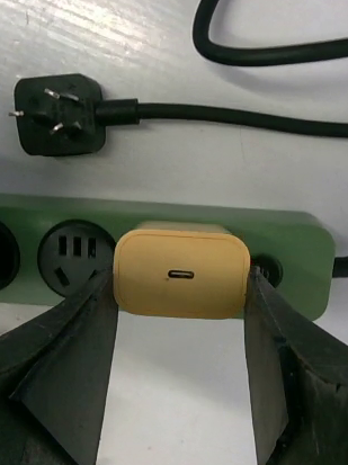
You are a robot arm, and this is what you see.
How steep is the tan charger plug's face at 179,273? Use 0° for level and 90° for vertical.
1 degree
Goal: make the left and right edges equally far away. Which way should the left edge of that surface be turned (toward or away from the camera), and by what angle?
turn it toward the camera by 3 degrees
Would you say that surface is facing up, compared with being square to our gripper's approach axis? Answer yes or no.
yes
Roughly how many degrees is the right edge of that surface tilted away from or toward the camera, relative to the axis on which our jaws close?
0 degrees
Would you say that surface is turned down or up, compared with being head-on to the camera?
down
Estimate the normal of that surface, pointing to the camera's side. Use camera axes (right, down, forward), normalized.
(-0.07, 0.28, -0.96)
